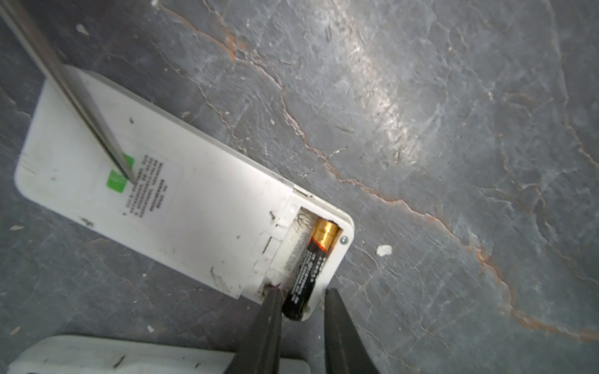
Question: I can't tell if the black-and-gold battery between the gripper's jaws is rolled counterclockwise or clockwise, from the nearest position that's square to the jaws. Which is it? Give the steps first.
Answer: Ends: upper (329, 220); lower (289, 318)
Axis, lower to upper (right, down, forward): [0.41, -0.91, 0.00]
Fingers: [0.00, -0.47, 0.88]
Result: clockwise

